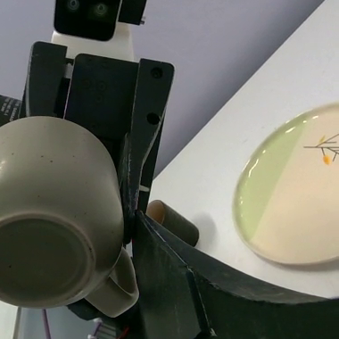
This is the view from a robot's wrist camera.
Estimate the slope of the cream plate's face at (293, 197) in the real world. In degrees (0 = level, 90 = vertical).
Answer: 2 deg
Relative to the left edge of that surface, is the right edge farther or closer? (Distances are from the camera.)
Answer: Closer
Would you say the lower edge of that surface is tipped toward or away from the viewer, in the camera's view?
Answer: Toward the viewer
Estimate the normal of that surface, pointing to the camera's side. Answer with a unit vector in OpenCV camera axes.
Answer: (-0.75, -0.45, -0.49)
